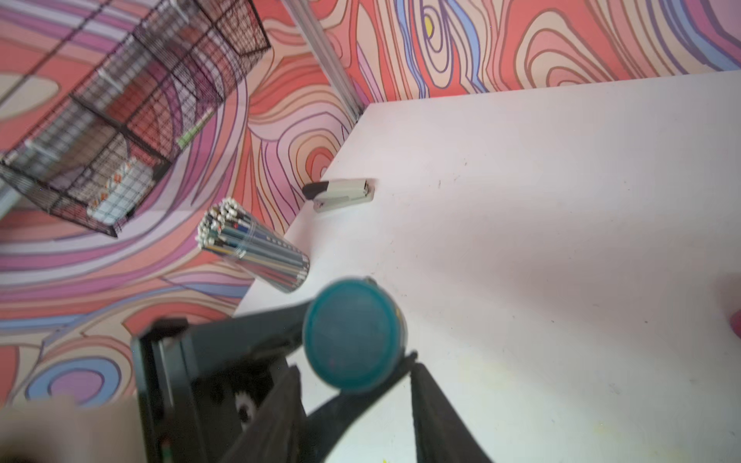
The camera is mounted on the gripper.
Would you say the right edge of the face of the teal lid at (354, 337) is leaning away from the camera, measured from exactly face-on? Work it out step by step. Normal (right, down, forward): x=-0.22, y=-0.30, z=-0.93
Result: no
